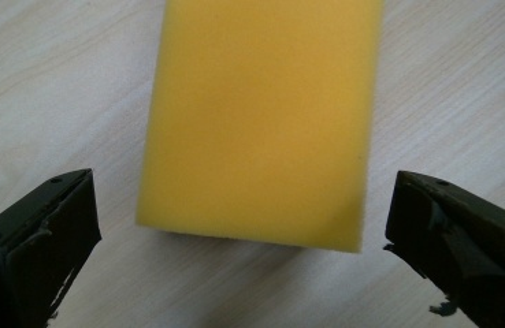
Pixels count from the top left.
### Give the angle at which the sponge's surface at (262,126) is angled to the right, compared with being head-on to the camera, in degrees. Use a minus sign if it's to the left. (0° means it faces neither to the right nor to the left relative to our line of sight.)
6

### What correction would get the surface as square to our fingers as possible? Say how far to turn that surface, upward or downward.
turn it 23 deg down

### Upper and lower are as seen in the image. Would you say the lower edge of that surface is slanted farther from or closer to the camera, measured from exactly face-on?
closer

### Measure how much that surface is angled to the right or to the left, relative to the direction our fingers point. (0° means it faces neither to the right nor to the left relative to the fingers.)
3 deg left

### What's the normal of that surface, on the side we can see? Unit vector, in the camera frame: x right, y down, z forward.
[0.08, -0.09, -0.99]

